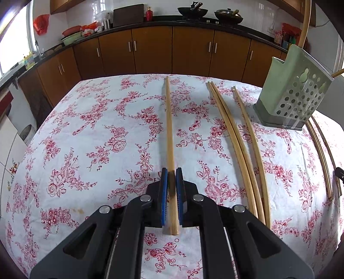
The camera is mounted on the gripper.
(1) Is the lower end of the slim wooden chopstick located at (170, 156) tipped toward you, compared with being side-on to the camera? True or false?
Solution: True
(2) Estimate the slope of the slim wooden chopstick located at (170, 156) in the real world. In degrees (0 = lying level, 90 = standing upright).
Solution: 1°
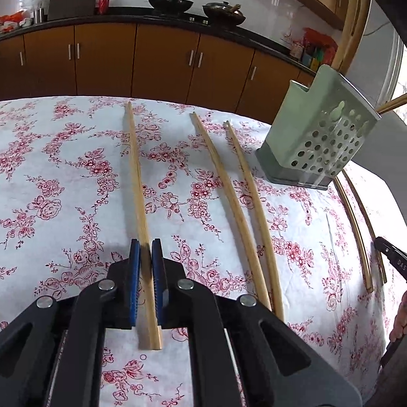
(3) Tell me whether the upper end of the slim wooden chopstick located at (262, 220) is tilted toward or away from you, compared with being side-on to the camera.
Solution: Away from me
